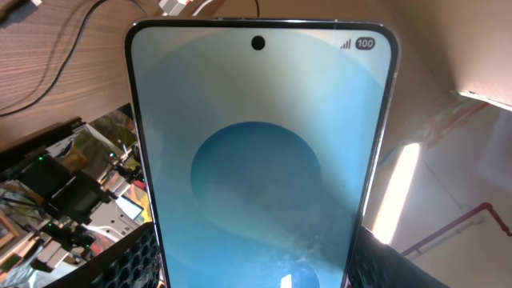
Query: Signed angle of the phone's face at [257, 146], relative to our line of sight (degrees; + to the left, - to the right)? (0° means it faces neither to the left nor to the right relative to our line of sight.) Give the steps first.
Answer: Normal (right, down, forward): (-0.05, 0.37, -0.93)
Result: 2
